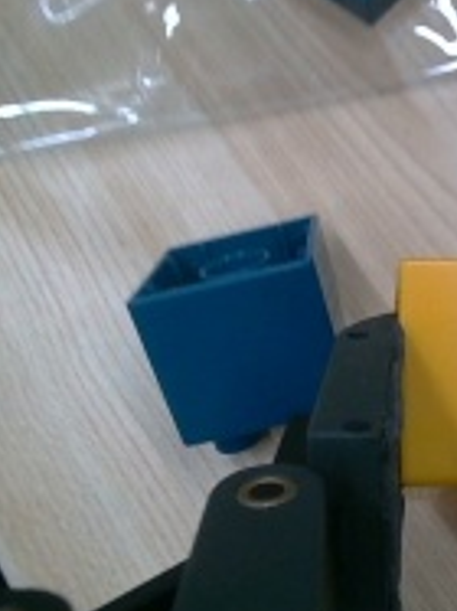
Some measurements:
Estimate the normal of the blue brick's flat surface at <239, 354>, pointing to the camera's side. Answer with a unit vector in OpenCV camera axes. x=-0.13, y=0.36, z=-0.92
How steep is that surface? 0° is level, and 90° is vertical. 42 deg.
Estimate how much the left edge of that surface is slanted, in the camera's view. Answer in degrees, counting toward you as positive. -7
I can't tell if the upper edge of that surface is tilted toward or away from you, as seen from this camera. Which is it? Toward.
